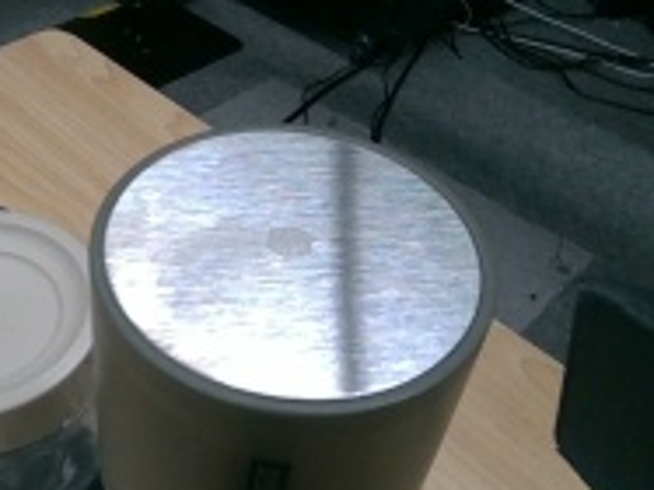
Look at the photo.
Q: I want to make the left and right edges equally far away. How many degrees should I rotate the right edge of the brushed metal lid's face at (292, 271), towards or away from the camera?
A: Turn it 10° towards the camera
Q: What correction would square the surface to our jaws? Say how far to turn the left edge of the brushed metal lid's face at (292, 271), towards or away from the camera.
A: 0°
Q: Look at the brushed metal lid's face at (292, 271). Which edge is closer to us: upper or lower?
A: Lower
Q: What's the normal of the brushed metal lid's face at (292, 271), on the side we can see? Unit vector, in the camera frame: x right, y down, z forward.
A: (0.16, -0.70, -0.70)
